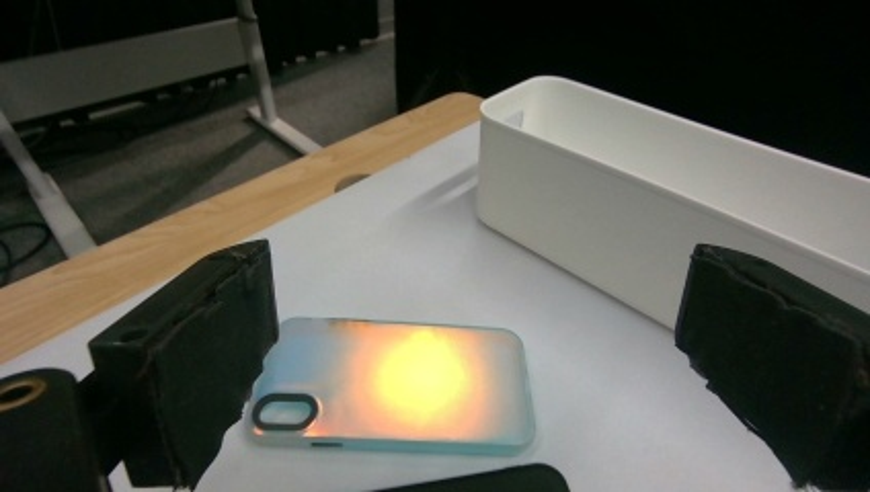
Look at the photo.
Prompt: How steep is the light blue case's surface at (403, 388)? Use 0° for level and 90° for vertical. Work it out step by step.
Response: Normal (right, down, forward): (0.03, -0.74, -0.67)
Up: (0.04, -0.74, -0.67)
Result: 1 degree.

